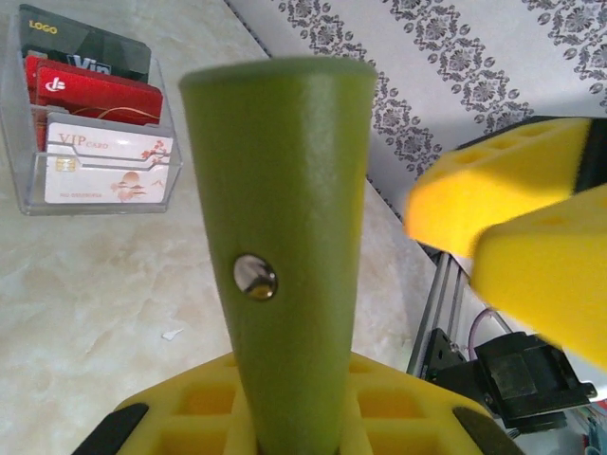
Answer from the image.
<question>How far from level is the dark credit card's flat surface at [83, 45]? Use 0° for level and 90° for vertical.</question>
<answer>42°</answer>
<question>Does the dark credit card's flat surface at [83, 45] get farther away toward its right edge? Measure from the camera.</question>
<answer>Yes</answer>
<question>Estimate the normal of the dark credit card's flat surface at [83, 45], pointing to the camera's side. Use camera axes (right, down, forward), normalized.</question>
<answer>[0.75, 0.21, -0.62]</answer>
